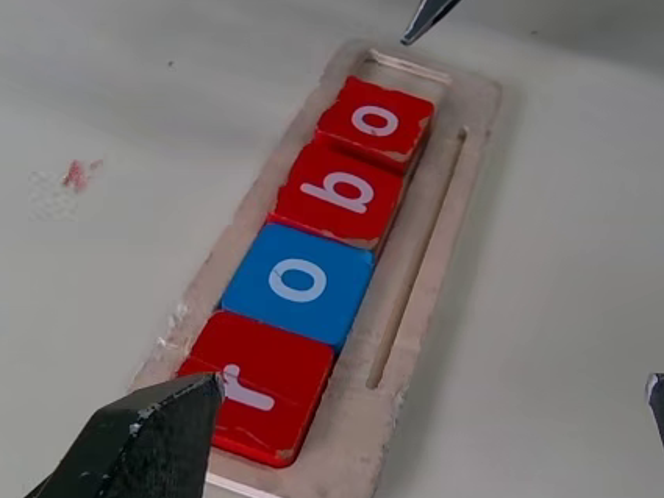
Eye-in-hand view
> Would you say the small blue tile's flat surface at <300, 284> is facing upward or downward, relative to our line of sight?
up
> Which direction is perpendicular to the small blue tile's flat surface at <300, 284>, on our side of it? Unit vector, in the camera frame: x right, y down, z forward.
(0.12, -0.65, -0.75)
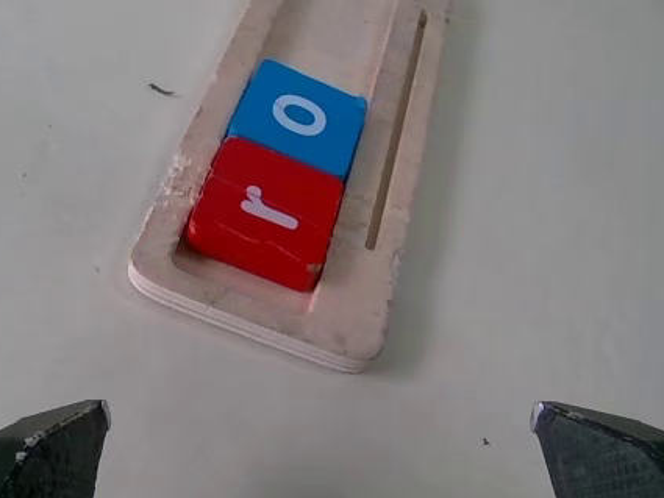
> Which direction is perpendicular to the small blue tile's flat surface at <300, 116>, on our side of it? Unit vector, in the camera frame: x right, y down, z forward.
(0.36, -0.58, -0.73)
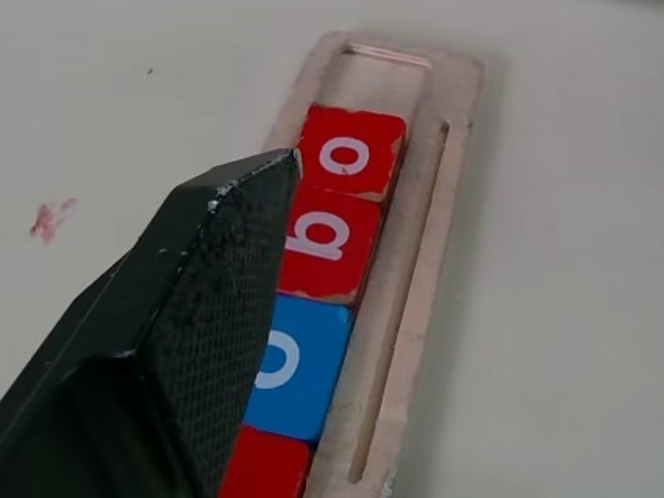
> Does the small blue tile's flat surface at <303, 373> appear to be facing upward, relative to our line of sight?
yes
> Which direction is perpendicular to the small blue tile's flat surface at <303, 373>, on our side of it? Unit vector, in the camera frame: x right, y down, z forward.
(0.01, -0.46, -0.89)
